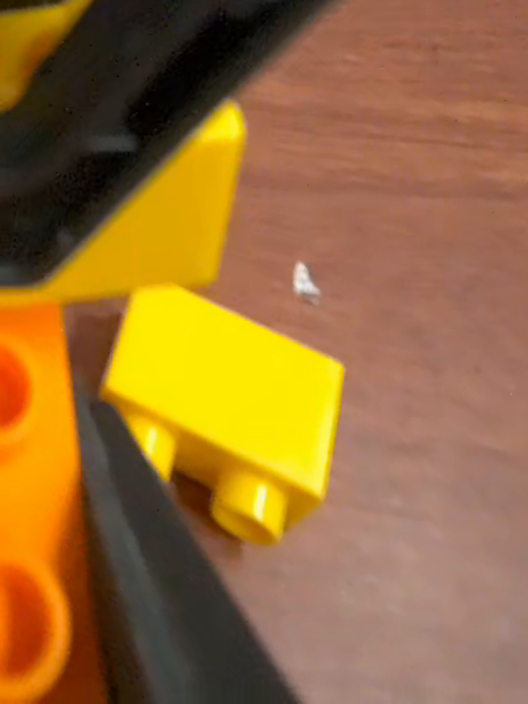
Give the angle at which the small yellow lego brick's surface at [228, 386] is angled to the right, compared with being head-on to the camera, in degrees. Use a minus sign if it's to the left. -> 19
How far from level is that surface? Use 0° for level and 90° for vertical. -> 2°
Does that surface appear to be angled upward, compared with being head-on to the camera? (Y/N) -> Y
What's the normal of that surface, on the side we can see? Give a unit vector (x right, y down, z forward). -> [0.32, -0.40, -0.86]
